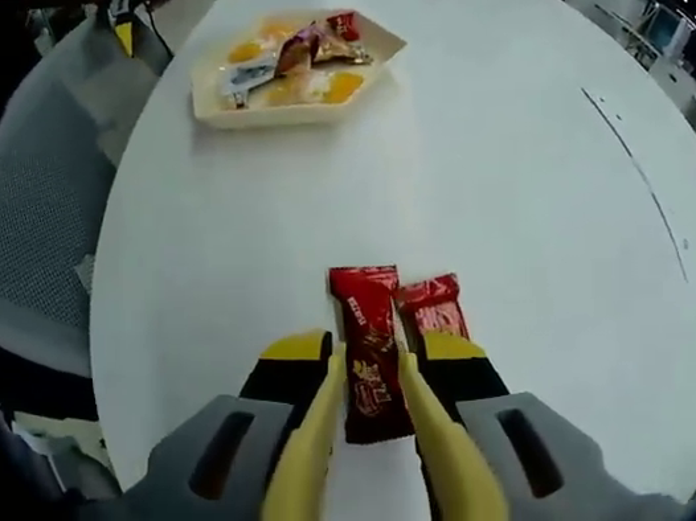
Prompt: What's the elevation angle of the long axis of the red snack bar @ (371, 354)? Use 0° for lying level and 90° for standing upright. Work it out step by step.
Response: Ends: upper (363, 265); lower (381, 442)
Axis, lower to upper (right, down, forward): x=-0.06, y=-0.94, z=0.33
Up: x=-0.04, y=-0.32, z=-0.95
Result: 0 degrees.

